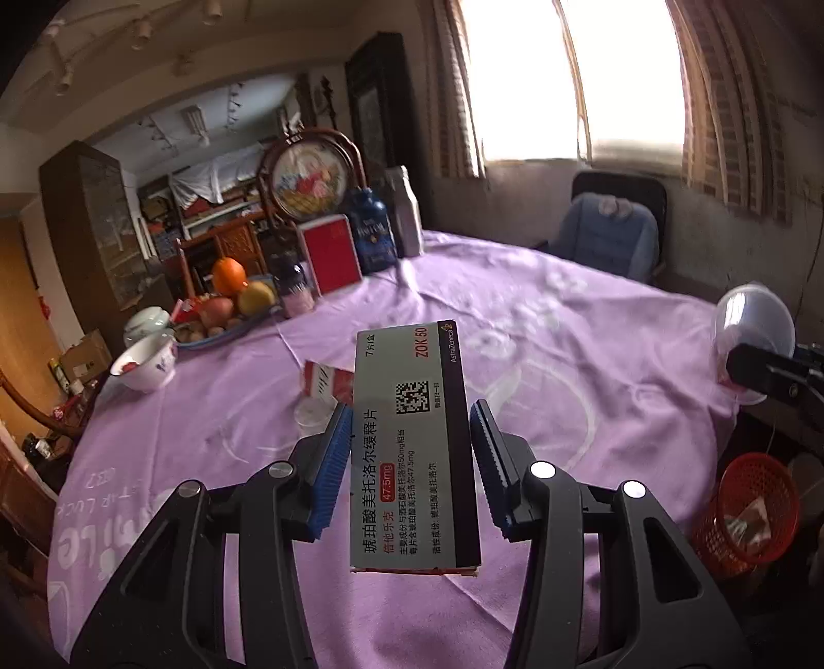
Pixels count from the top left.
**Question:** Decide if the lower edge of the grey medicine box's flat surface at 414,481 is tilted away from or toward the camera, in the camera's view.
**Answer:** toward

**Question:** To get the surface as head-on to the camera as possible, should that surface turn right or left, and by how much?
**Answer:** turn it 9° right

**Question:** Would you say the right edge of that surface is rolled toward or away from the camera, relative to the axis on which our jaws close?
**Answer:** toward

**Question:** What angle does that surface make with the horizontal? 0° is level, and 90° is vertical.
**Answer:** 18°

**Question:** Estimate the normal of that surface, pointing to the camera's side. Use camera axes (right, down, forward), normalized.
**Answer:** x=-0.16, y=-0.65, z=-0.75

